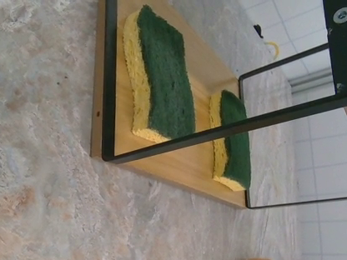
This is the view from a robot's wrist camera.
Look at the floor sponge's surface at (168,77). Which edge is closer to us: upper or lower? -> The lower edge.
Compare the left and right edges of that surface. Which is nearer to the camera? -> The left edge.
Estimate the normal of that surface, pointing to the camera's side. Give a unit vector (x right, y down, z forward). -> x=0.79, y=-0.25, z=-0.56
